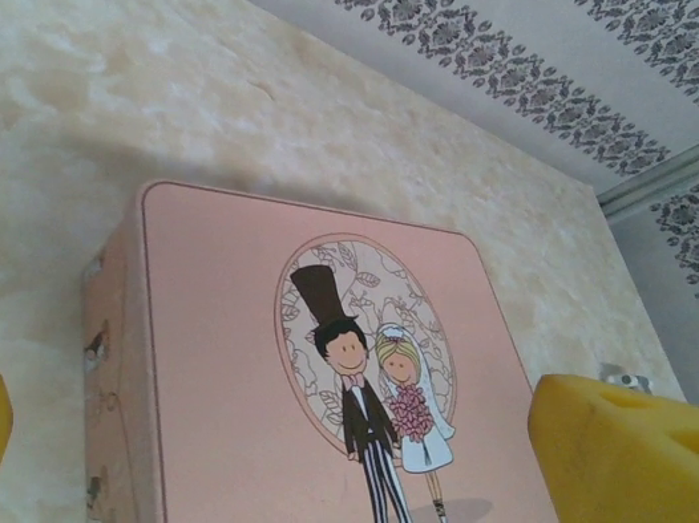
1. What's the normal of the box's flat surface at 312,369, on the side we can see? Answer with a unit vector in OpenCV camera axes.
(0.64, -0.41, -0.65)
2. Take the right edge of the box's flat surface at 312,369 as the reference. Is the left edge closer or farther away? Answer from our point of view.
Closer
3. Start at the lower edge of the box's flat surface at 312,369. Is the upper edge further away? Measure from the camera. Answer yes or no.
Yes
